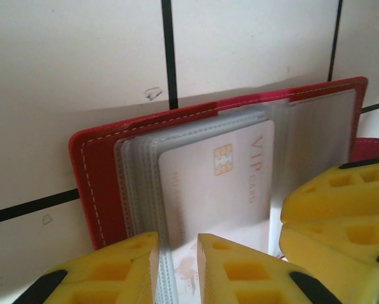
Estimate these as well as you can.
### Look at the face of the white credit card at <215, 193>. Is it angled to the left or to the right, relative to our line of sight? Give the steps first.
Normal (right, down, forward): x=0.53, y=0.28, z=-0.80
Result: right

